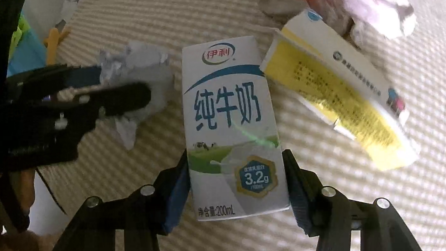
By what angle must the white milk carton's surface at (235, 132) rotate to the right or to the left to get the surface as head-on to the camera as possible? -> turn it 5 degrees to the right
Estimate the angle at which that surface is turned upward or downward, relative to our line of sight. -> 11 degrees upward
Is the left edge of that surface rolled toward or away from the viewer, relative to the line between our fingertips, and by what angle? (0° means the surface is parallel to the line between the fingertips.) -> 5 degrees away from the viewer
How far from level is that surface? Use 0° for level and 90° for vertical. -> 5 degrees
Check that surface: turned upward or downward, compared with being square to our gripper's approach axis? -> upward
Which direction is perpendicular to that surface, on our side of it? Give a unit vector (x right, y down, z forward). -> (-0.15, -0.22, -0.96)
